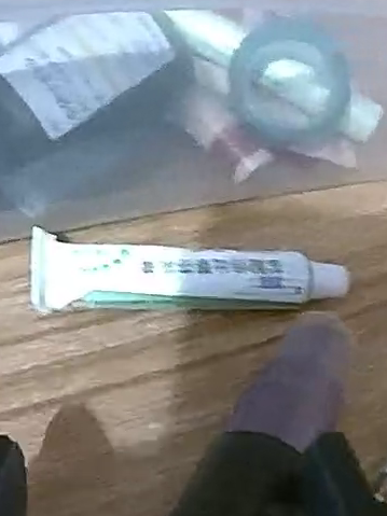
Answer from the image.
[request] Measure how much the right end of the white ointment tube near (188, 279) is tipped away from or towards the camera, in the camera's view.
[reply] 10° away.
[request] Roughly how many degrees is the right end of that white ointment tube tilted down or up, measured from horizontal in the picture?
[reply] 2° down.
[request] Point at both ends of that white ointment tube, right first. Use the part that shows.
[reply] (348, 285) and (28, 274)
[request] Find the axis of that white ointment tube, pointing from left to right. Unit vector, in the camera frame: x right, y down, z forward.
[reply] (0.98, 0.04, 0.17)
